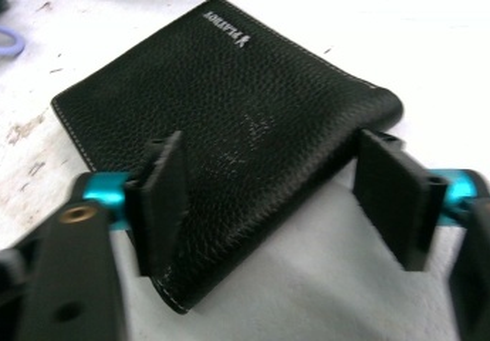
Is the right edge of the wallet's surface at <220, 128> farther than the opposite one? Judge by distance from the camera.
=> No.
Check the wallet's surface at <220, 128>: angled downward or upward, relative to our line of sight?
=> Up.
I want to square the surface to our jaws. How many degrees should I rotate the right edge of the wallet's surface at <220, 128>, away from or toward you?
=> Turn it away from me by 14 deg.
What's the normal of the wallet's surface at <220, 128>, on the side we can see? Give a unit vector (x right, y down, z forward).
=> x=-0.23, y=-0.46, z=-0.86
